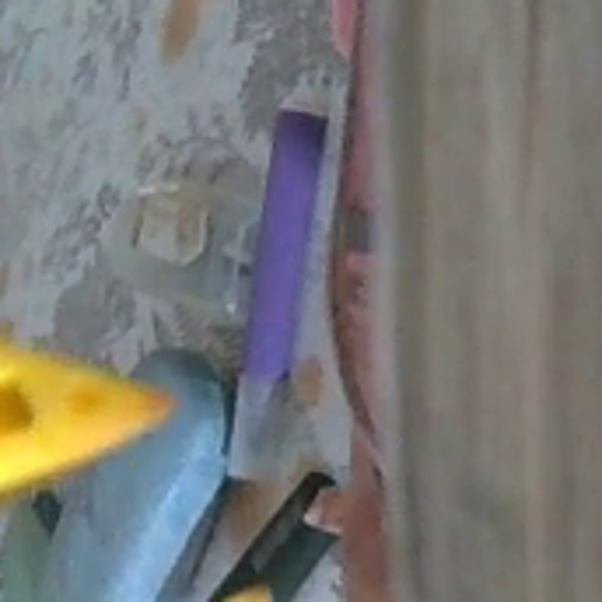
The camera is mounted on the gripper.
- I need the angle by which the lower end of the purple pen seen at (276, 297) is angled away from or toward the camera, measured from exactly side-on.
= Toward by 1°
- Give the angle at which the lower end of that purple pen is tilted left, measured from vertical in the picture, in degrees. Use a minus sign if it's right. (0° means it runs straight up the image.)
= 8
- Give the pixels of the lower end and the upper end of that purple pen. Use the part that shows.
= (249, 479) and (304, 111)
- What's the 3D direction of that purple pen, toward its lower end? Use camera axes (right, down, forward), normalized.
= x=-0.16, y=0.99, z=-0.02
